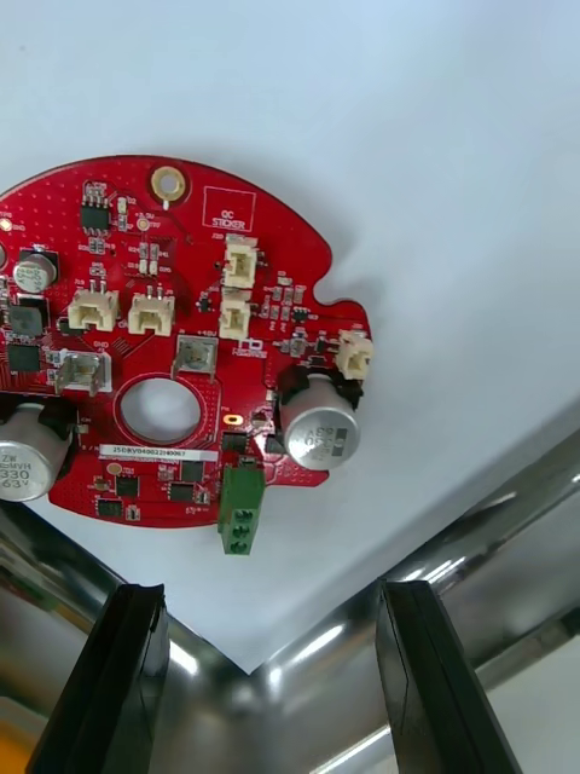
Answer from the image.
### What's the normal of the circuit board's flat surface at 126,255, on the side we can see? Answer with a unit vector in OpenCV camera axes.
(0.11, 0.51, -0.86)

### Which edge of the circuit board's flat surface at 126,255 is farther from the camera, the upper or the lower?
The lower edge

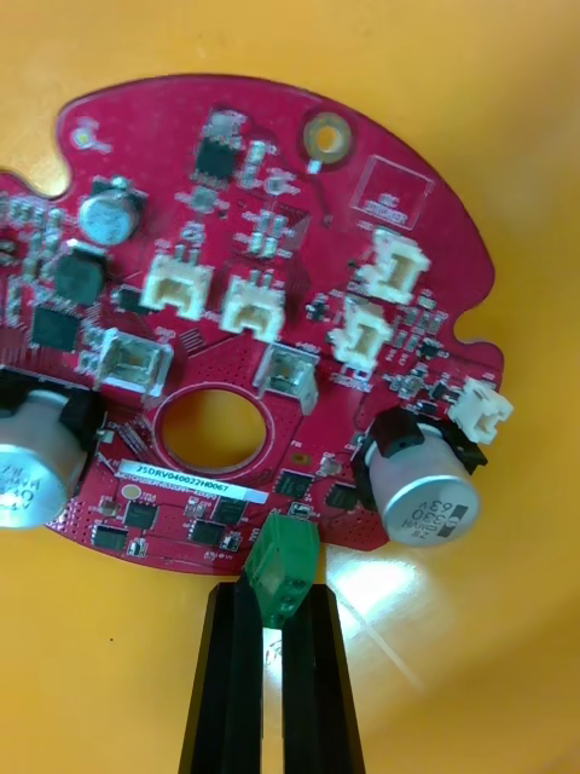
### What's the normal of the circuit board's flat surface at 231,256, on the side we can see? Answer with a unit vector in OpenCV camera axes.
(0.06, 0.42, -0.91)

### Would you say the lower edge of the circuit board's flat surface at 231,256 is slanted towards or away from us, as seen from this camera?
Away from us

